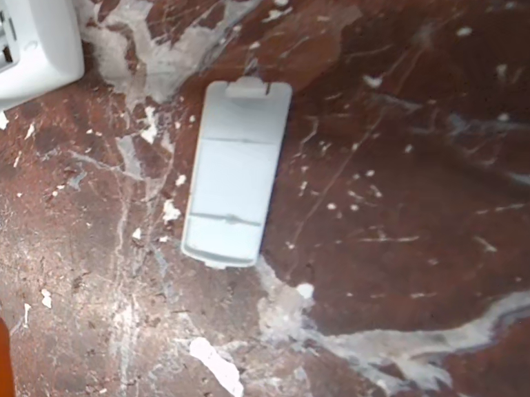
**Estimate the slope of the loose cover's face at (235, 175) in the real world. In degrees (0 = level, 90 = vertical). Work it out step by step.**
Normal (right, down, forward): x=-0.04, y=0.18, z=-0.98
Up: x=-0.02, y=0.18, z=-0.98
Result: 1°

